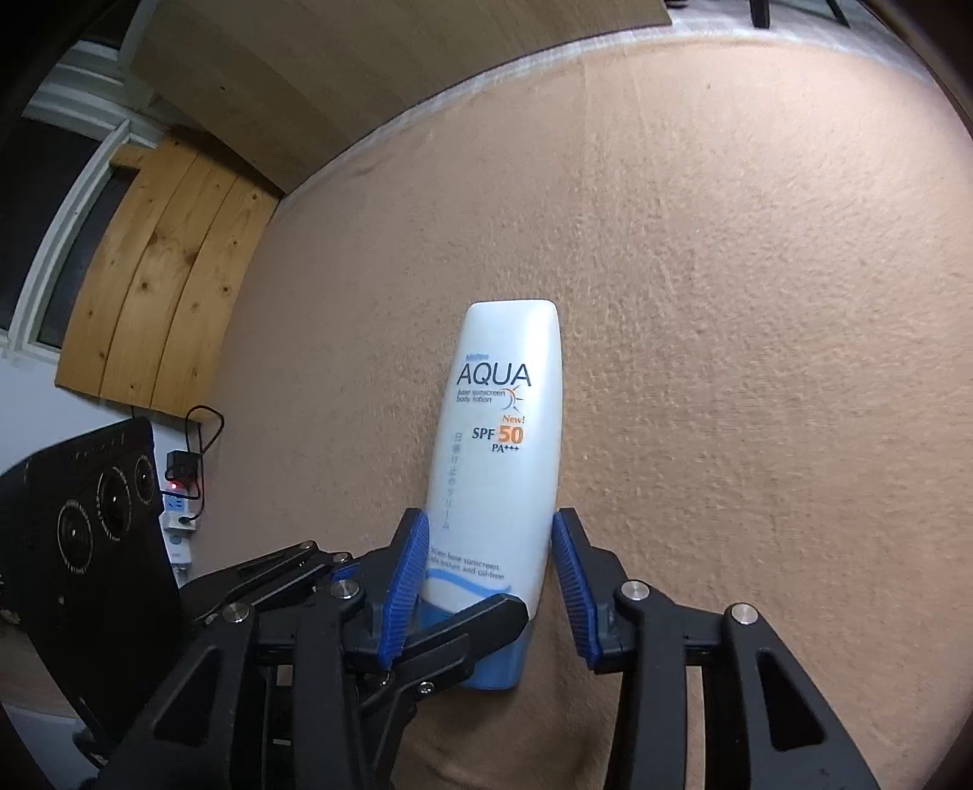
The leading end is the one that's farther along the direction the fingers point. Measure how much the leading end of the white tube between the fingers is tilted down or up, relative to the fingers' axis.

64° up

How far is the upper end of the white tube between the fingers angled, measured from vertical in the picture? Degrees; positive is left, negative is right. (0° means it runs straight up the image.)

-6

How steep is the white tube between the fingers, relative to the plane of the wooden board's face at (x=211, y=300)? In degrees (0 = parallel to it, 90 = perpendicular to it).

5°

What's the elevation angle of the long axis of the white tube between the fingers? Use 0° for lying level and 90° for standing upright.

2°

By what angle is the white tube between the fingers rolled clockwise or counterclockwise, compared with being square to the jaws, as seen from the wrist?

7° clockwise

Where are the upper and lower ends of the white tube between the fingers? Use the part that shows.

(x=509, y=295) and (x=472, y=632)

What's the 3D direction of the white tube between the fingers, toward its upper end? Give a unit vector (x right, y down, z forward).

x=0.11, y=-0.96, z=0.25

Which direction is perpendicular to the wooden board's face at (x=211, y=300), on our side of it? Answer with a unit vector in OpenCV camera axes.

x=0.68, y=-0.02, z=-0.73

